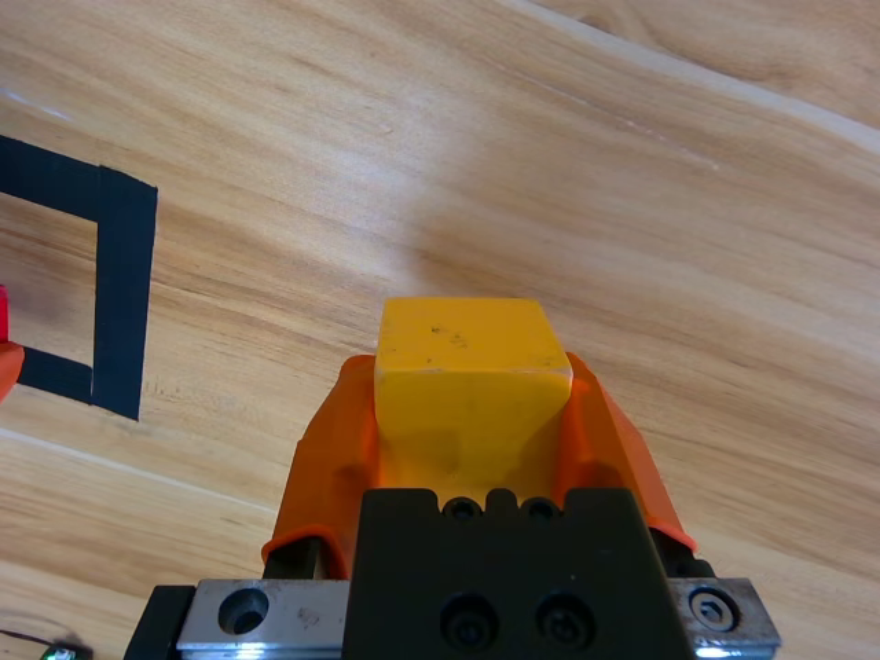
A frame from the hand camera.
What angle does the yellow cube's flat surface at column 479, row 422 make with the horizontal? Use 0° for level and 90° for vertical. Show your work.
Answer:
Normal (right, down, forward): x=0.02, y=0.45, z=-0.89
Up: x=-0.07, y=0.44, z=-0.89
Result: 6 degrees
